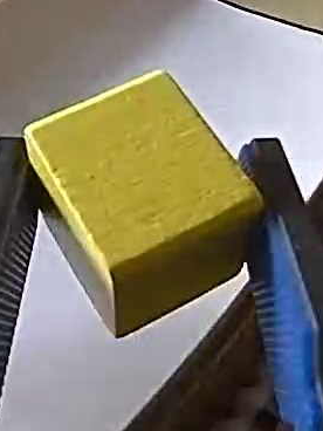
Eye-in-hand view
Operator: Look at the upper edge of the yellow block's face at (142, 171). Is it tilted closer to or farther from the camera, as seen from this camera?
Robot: Farther from the camera.
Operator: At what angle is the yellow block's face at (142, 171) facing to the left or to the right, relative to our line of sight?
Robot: 1° to the right.
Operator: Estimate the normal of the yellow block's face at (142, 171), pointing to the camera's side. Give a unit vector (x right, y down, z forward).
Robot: x=0.04, y=-0.46, z=-0.89
